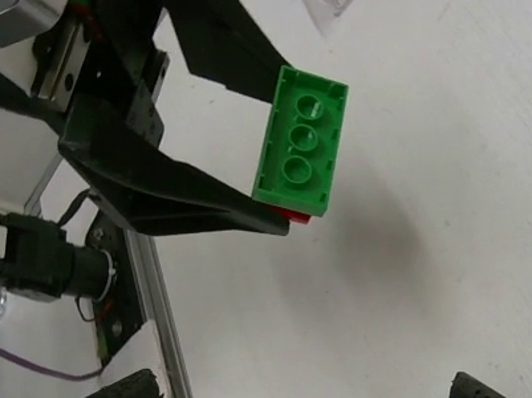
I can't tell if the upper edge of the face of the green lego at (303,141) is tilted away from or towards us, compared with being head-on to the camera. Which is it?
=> Away.
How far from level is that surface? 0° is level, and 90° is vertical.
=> 49 degrees.
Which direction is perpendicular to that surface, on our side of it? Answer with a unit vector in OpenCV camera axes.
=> [0.03, -0.46, -0.89]
